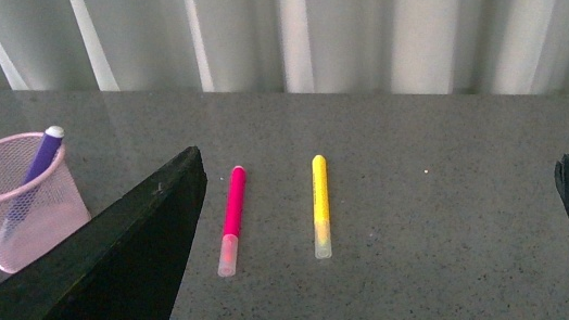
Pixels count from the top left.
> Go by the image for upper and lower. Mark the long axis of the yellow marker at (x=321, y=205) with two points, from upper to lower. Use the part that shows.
(x=318, y=155) and (x=324, y=258)
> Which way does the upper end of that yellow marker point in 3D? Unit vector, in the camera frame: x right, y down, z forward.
[0.02, -0.67, 0.74]
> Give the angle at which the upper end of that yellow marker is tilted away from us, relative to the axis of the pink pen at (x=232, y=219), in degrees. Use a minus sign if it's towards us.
0
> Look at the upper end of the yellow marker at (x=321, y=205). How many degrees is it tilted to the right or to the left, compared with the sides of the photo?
3° left
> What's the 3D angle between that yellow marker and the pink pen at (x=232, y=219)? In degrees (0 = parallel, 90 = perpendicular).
2°
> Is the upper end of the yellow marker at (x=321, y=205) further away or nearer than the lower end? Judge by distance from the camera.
further away
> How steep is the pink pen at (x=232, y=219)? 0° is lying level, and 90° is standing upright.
1°
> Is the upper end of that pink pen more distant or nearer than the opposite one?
more distant
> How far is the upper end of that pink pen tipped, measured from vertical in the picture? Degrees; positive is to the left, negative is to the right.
-7
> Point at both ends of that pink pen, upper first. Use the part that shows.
(x=239, y=166) and (x=226, y=276)
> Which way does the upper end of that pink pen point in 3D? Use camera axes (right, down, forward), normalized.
[-0.01, -0.66, 0.75]
